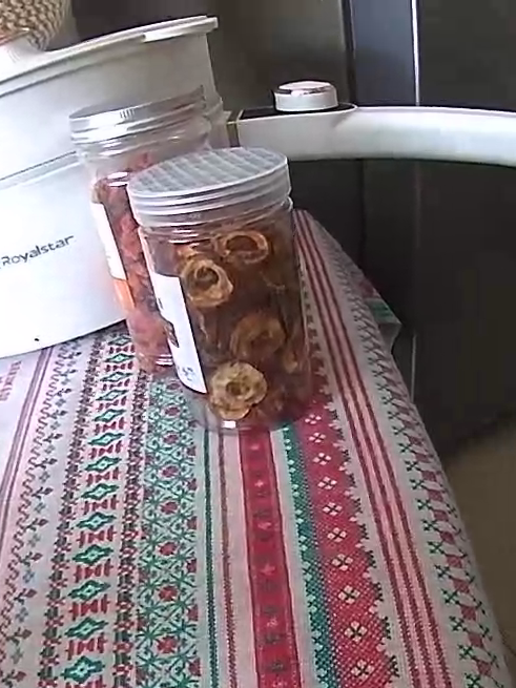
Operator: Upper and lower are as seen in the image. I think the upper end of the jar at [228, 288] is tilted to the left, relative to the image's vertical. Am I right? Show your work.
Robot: Ends: upper [200, 151]; lower [257, 428]
Result: yes
